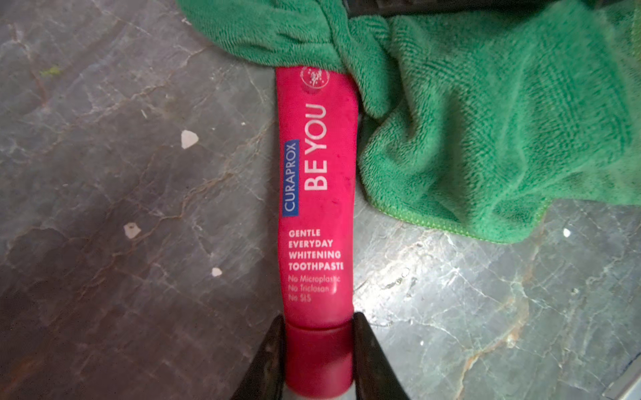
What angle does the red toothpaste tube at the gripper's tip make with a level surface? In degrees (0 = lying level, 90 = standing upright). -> 7°.
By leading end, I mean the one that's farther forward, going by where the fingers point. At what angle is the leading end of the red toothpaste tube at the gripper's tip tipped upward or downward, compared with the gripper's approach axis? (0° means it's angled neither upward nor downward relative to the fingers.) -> 51° upward.
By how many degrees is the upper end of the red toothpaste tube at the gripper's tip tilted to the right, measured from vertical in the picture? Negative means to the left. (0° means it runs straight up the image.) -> -1
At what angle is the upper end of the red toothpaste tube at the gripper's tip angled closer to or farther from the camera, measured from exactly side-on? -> 10° farther from the camera.
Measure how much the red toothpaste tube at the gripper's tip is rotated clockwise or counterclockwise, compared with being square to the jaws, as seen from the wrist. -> 1° counterclockwise.
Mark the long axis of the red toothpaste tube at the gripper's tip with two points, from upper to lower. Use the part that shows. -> [313, 66] and [319, 398]
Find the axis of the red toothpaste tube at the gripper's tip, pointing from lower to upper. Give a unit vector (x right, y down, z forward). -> [-0.02, -0.98, 0.21]
